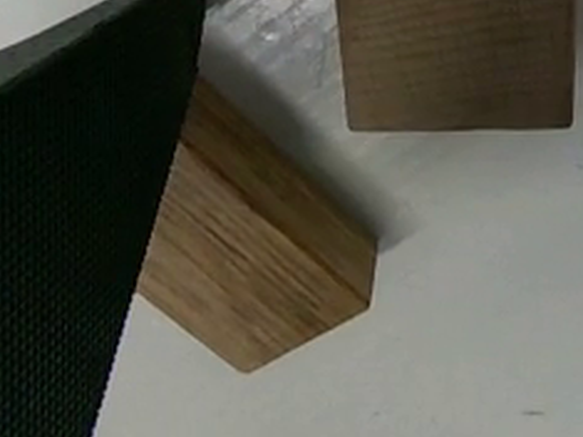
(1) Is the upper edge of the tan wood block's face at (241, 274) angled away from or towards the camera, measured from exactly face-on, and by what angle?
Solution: towards the camera by 47 degrees
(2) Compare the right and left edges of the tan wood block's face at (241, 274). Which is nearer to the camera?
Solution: the right edge
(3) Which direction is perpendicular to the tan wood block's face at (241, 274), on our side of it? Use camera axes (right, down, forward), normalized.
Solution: (-0.17, 0.69, -0.71)
